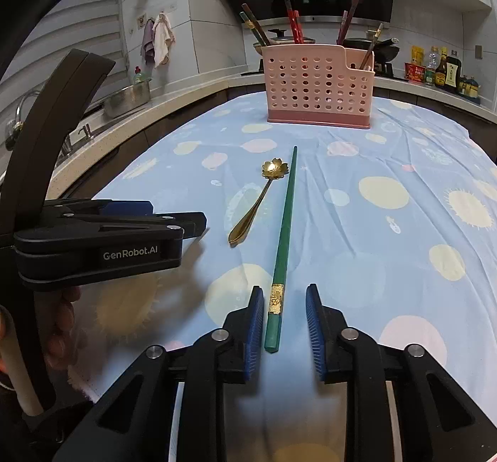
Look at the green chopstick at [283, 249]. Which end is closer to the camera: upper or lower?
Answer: lower
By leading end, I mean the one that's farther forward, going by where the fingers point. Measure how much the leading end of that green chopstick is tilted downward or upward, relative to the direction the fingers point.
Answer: up by 31°
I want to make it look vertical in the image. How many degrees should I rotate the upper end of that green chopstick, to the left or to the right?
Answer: turn it left by 7°
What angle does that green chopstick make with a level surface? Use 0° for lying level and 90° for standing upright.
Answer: 2°
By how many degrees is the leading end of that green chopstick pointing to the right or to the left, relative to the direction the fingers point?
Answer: right by 6°
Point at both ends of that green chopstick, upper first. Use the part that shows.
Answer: [296, 146] and [270, 352]
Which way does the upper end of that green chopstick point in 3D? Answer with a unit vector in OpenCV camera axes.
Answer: [0.20, -0.69, 0.69]
